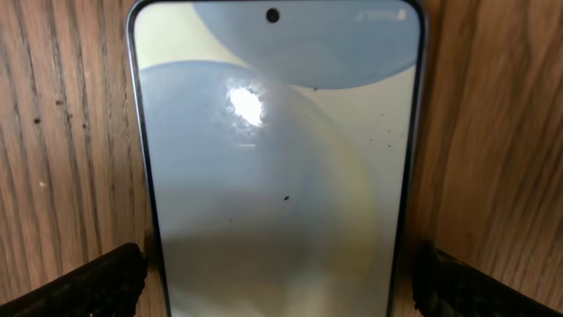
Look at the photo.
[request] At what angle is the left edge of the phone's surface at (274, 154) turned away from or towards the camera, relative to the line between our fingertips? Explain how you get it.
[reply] Normal (right, down, forward): (-0.06, 0.29, -0.96)
Line between the fingertips: (1.00, 0.01, 0.00)
Result: Away by 3 degrees.
